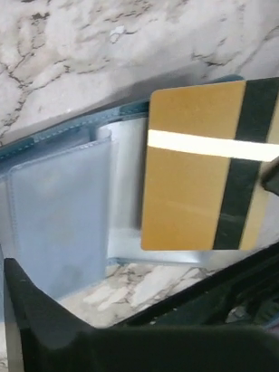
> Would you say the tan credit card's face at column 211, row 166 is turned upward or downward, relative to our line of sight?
down
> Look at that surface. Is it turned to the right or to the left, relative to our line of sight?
right
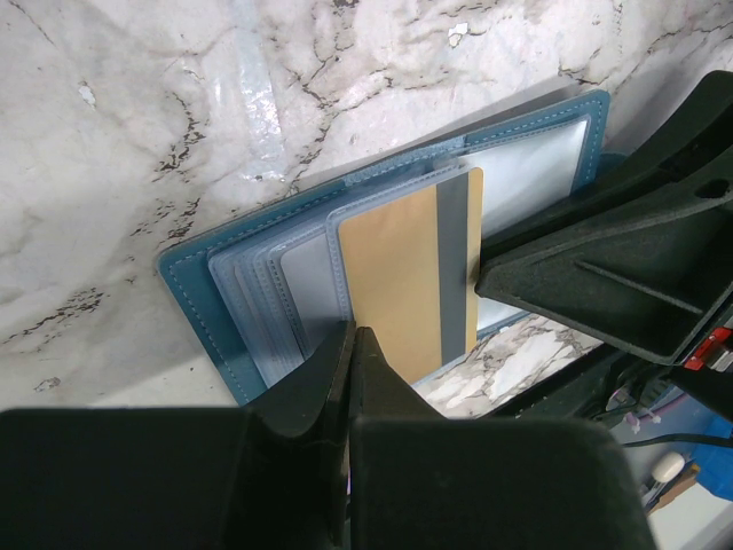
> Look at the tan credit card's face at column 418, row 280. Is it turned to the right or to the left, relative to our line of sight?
right
